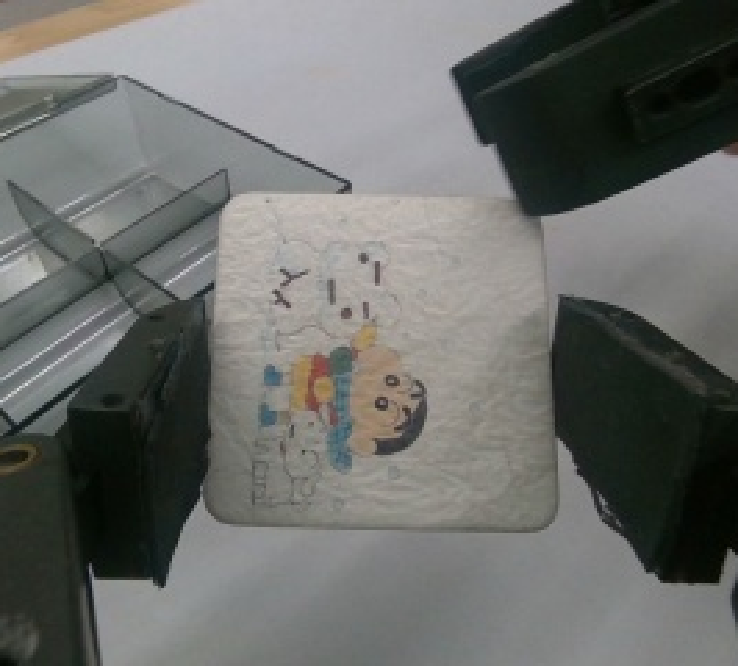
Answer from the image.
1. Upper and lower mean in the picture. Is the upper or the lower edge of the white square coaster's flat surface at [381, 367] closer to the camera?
The lower edge.
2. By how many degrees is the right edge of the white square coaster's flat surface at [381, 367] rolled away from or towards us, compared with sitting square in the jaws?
Towards us by 1°.
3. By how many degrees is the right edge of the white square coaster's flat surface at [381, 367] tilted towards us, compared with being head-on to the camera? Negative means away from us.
-5
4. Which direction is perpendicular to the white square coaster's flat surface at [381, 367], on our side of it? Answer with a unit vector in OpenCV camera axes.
[0.06, -0.23, -0.97]
